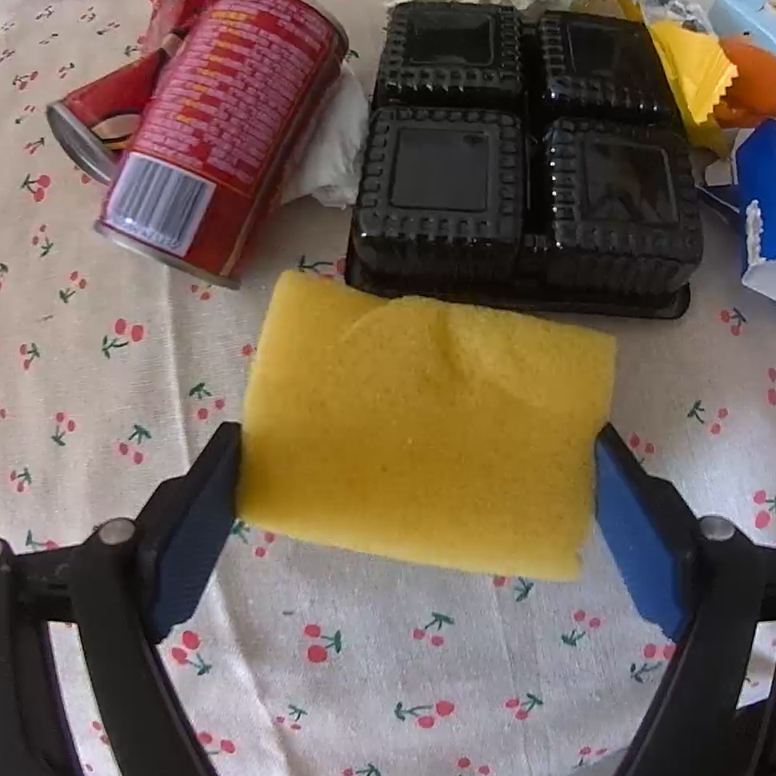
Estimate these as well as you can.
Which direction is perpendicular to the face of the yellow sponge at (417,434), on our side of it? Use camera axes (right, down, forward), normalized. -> x=-0.02, y=-0.06, z=-1.00
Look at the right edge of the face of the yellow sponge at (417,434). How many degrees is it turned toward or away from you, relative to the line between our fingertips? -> 1° away from me
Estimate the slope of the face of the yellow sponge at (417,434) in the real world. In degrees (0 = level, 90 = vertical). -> 4°
